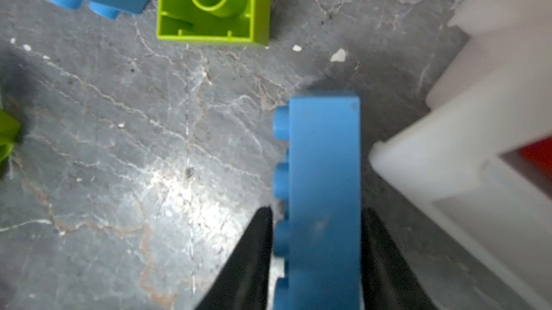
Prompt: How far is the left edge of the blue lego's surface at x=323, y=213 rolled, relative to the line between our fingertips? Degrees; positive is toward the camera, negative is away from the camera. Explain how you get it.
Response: Normal (right, down, forward): (-0.18, 0.22, -0.96)
Line between the fingertips: (0.99, 0.02, -0.13)
Result: -3

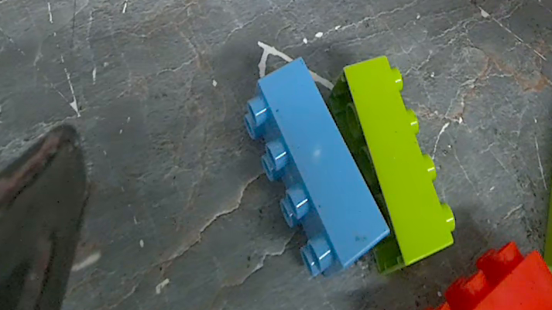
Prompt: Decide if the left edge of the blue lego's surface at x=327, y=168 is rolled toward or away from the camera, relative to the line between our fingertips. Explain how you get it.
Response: Normal (right, down, forward): (0.09, -0.22, -0.97)
Line between the fingertips: (0.99, 0.02, -0.11)
Result: Toward.

